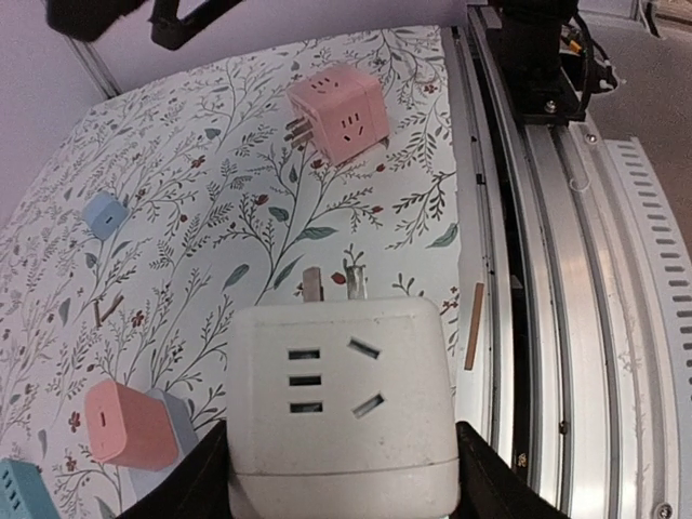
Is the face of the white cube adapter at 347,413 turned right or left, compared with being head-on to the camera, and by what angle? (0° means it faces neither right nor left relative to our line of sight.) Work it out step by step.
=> Normal (right, down, forward): [-0.02, -0.40, -0.91]
Result: 1 degree left
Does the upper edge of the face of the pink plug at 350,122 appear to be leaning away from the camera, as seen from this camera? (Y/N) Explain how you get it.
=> Normal (right, down, forward): [0.51, 0.63, -0.58]
Result: N
